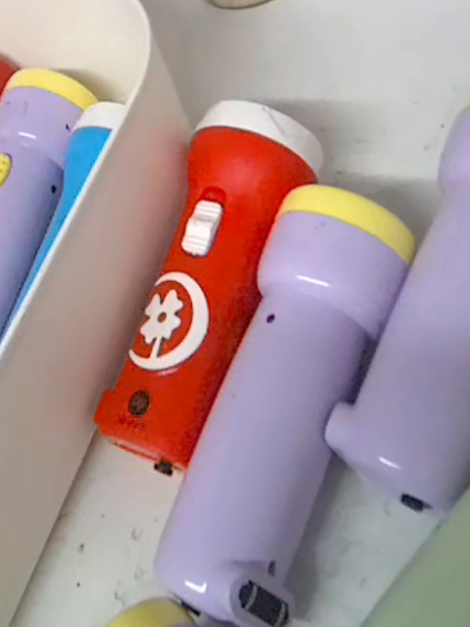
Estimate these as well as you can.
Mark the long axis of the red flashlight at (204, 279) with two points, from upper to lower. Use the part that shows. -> (263, 105) and (143, 461)
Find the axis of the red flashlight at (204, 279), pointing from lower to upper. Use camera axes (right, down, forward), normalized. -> [0.33, -0.92, 0.23]
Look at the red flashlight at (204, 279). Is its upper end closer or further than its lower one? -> Further
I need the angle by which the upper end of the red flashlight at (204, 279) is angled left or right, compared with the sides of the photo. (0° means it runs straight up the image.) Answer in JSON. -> {"direction": "right", "degrees": 19}
